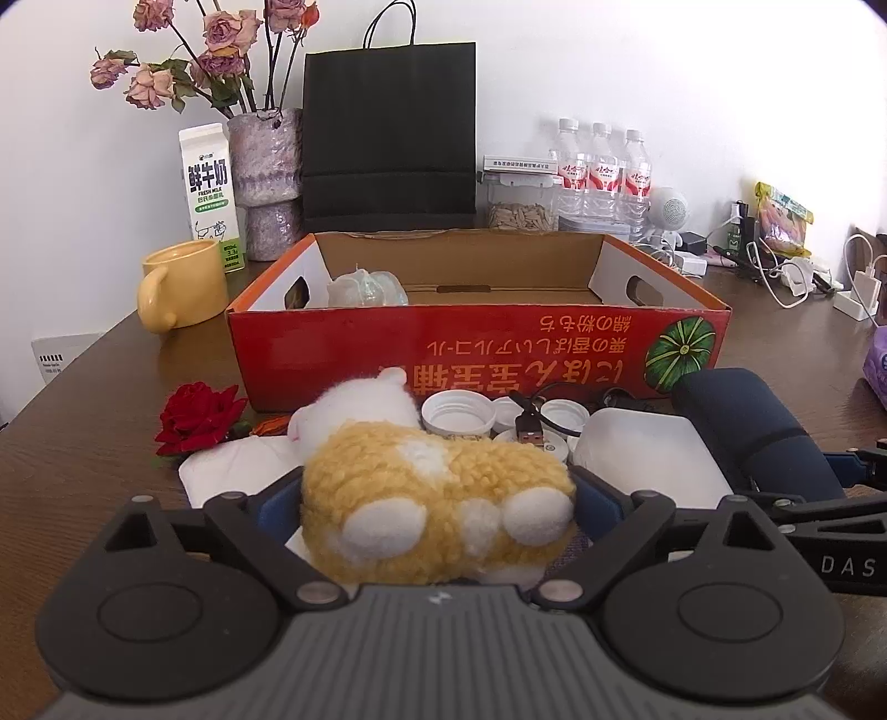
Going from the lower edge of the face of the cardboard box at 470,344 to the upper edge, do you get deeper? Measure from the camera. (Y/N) N
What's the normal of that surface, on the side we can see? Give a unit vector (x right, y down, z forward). [0.06, 0.52, -0.85]
